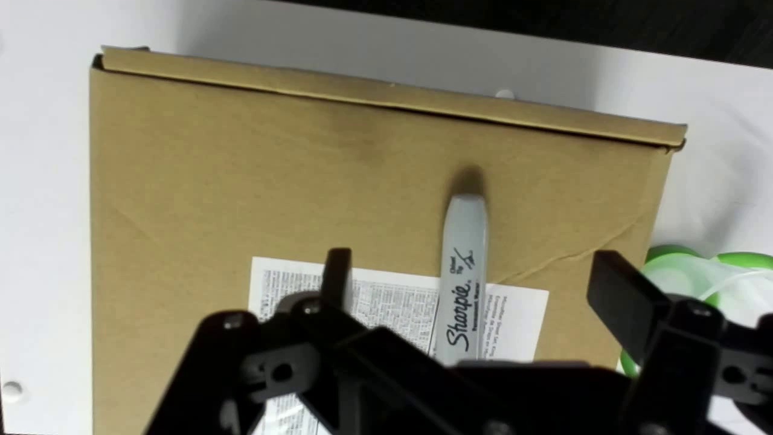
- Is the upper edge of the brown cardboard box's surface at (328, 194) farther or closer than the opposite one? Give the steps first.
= Normal (right, down, forward): x=0.06, y=0.21, z=-0.98
Result: Closer
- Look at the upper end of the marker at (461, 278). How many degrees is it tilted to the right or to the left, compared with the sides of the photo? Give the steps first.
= Ends: upper (468, 194); lower (455, 366)
Result: 4° right
